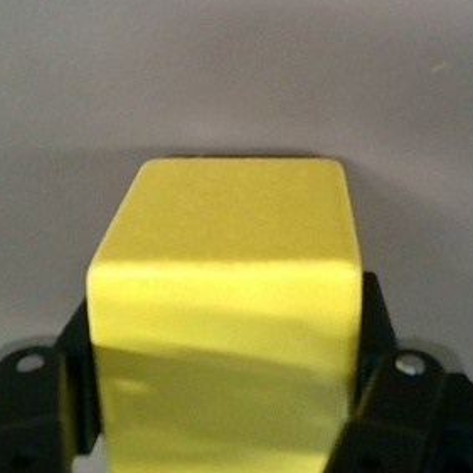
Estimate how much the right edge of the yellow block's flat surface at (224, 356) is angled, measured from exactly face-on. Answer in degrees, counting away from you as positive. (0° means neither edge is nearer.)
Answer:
-4
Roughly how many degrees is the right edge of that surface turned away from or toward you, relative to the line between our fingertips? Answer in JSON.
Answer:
{"direction": "away", "degrees": 1}
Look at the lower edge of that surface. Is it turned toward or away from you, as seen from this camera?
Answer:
Away
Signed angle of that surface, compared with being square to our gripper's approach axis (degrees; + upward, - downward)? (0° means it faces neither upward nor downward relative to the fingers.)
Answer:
-6
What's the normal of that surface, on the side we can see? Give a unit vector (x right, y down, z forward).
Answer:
[-0.04, 0.46, -0.89]
